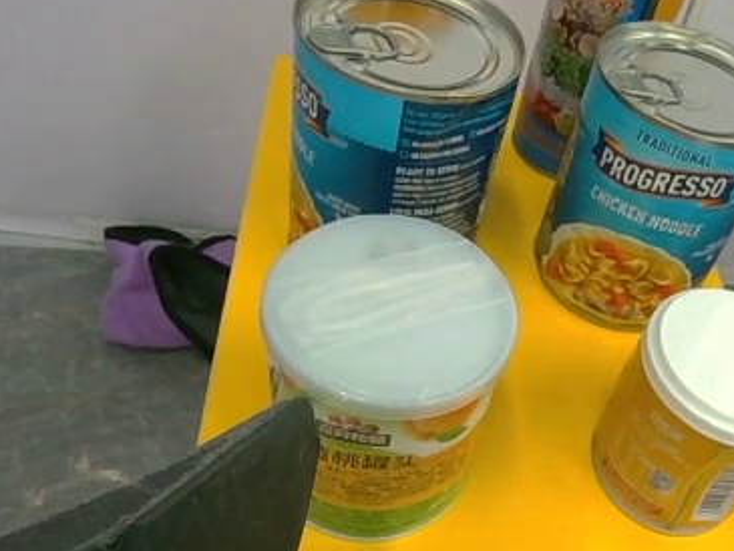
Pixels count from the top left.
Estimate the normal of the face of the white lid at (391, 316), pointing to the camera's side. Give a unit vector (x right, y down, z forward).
(0.10, -0.65, -0.75)
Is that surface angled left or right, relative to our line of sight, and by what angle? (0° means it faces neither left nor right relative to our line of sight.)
right by 9°
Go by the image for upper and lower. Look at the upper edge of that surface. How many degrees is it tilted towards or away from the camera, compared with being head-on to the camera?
away from the camera by 38°
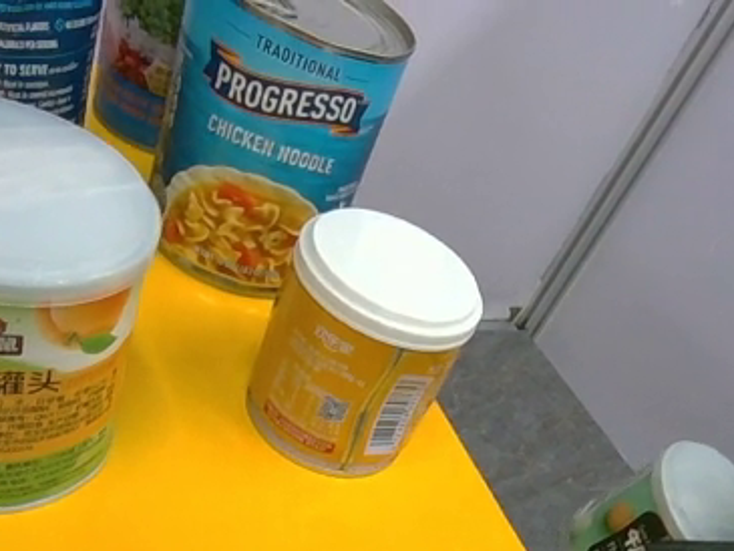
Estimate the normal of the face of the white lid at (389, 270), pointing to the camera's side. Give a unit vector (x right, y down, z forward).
(0.37, -0.78, -0.51)
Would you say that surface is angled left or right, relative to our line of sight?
right
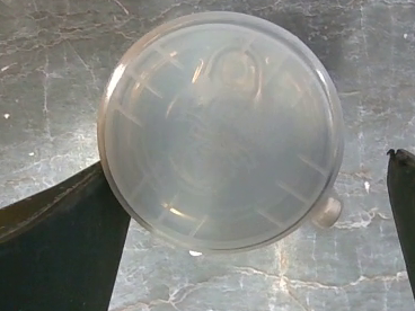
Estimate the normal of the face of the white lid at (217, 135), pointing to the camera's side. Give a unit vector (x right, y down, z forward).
(-0.09, 0.21, -0.97)
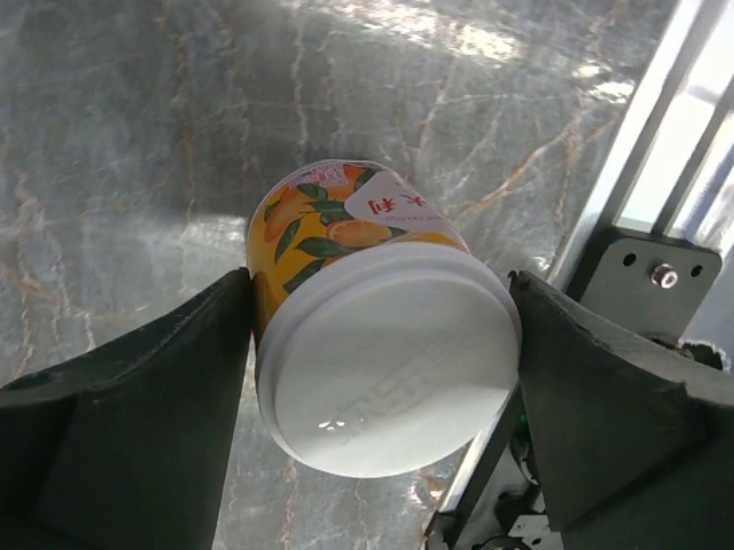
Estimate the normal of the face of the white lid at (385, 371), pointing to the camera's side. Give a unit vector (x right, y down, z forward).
(0.22, 0.51, -0.83)
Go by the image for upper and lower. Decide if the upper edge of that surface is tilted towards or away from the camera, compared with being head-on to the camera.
towards the camera
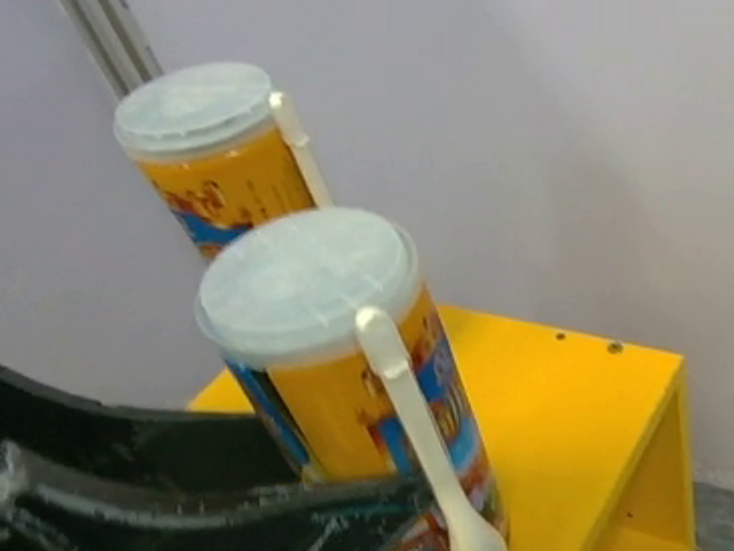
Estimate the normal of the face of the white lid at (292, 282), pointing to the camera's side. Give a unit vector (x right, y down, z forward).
(-0.31, -0.76, -0.57)
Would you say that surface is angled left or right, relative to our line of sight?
left
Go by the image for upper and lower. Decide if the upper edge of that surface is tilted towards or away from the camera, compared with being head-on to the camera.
away from the camera
